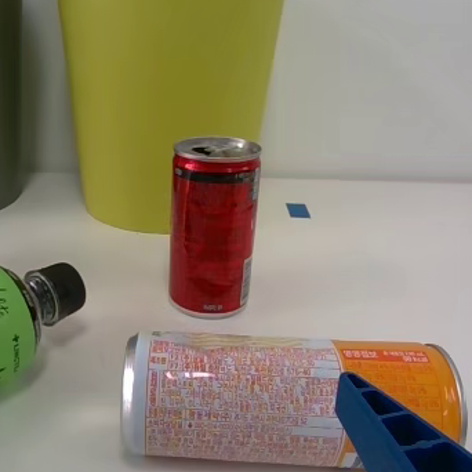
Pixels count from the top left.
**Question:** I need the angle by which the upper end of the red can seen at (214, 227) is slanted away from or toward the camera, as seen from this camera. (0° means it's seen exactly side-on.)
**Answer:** 24° toward

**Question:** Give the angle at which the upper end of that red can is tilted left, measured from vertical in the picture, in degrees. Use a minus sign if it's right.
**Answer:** -2

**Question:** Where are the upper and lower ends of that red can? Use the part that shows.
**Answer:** (217, 137) and (211, 317)

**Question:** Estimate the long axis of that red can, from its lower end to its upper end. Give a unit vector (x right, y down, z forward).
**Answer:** x=0.04, y=-0.91, z=-0.40

